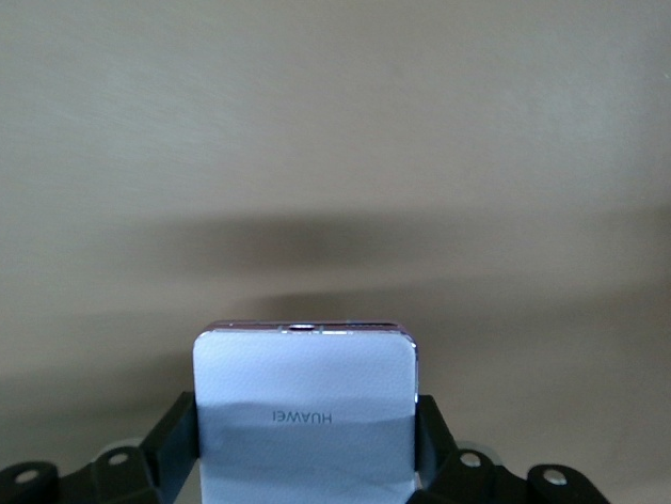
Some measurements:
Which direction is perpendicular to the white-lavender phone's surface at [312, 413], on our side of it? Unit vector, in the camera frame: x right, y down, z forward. (-0.05, 0.03, -1.00)
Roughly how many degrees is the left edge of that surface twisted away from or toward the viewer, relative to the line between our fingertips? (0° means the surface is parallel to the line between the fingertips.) 3° away from the viewer
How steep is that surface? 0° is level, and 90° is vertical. 18°
